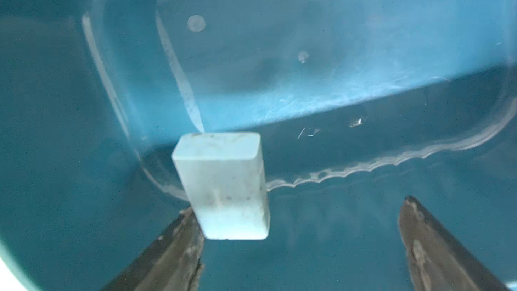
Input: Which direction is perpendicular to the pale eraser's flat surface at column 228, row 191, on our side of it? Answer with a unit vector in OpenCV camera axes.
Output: (-0.18, 0.66, -0.73)
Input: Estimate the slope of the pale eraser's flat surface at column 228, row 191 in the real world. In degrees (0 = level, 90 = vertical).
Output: 11 deg.
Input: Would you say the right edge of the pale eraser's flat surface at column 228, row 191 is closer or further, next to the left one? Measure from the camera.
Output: Closer.
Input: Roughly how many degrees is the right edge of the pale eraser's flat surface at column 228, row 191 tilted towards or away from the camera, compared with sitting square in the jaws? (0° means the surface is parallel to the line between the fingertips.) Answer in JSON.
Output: {"direction": "towards", "degrees": 1}
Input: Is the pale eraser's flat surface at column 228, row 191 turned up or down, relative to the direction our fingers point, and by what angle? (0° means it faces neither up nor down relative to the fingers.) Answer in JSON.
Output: {"direction": "up", "degrees": 1}
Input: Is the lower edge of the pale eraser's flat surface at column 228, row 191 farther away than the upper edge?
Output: Yes.
